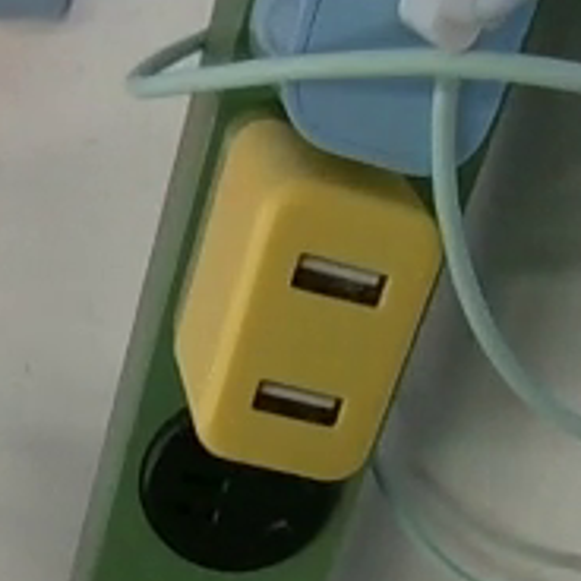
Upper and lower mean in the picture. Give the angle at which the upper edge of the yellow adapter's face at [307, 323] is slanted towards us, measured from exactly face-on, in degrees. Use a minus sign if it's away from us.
23

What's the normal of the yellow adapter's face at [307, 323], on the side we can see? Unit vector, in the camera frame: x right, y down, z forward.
[0.10, 0.37, -0.92]

